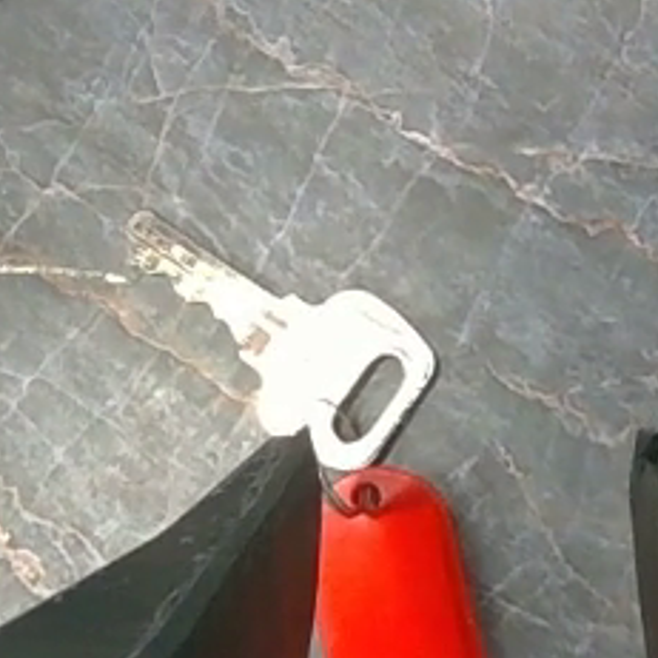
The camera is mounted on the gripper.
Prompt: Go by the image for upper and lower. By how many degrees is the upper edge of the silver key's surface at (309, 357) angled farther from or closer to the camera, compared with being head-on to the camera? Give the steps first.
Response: Normal (right, down, forward): x=-0.23, y=-0.16, z=-0.96
Result: 8° farther from the camera

